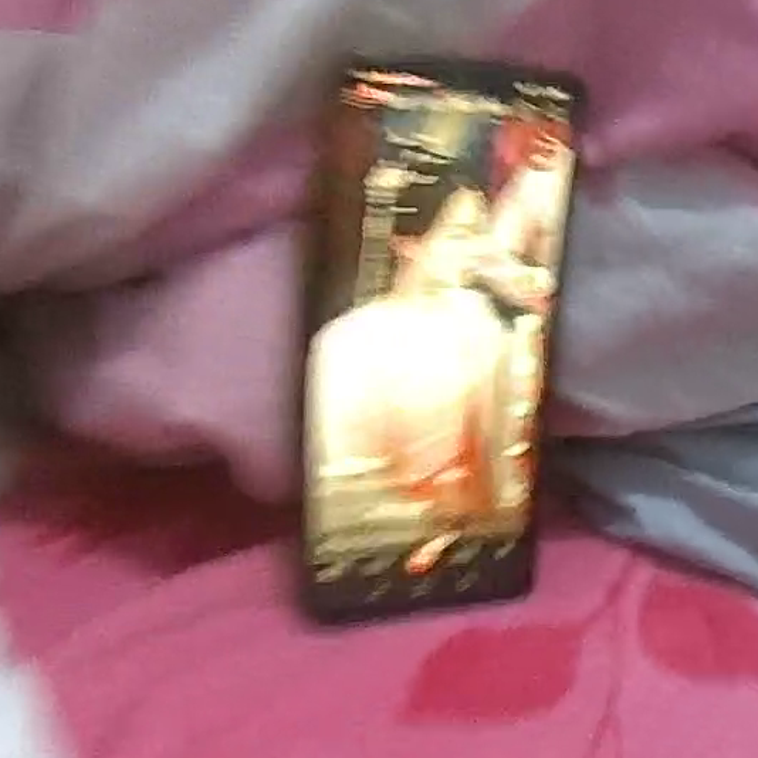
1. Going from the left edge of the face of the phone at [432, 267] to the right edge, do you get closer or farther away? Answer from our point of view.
Farther away
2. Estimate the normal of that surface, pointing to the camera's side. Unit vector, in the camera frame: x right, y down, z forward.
x=0.20, y=0.18, z=-0.96
